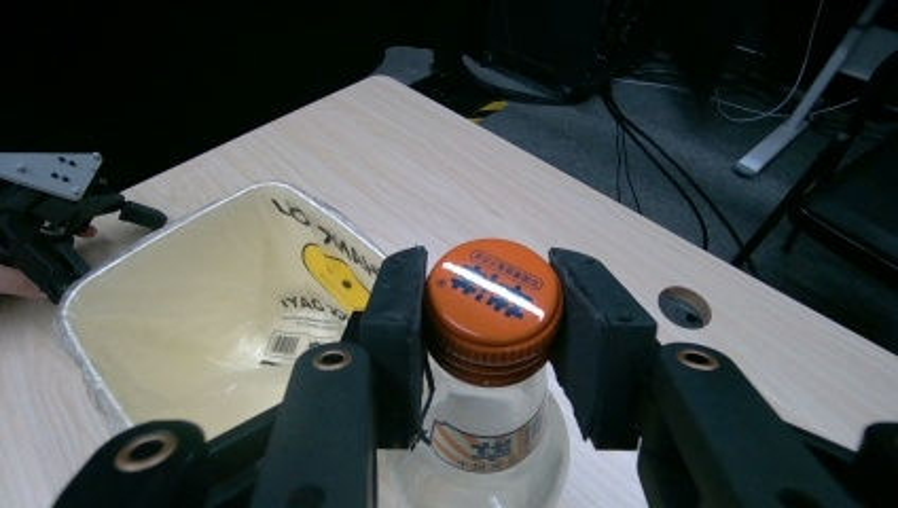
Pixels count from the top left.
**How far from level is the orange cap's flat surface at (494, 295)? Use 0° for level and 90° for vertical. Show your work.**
Normal (right, down, forward): x=0.02, y=-0.72, z=-0.69
Up: x=0.01, y=-0.65, z=-0.76
Result: 6 degrees.

